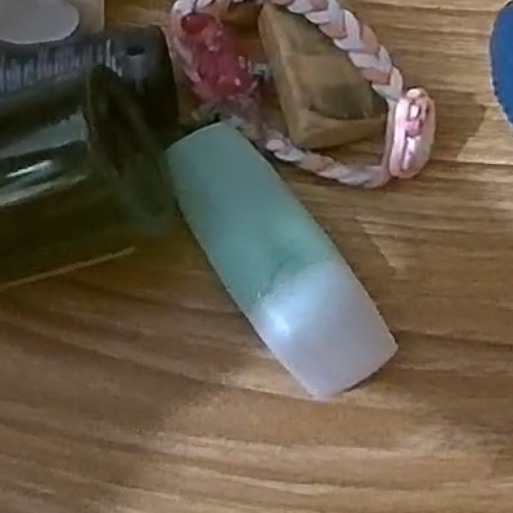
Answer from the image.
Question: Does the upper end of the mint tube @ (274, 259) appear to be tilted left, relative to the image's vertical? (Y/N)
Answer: Y

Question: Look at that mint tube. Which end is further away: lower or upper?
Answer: upper

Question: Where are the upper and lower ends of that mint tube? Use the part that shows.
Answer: (193, 130) and (358, 384)

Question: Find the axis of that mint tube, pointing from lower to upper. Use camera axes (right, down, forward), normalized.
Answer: [-0.51, -0.84, 0.17]

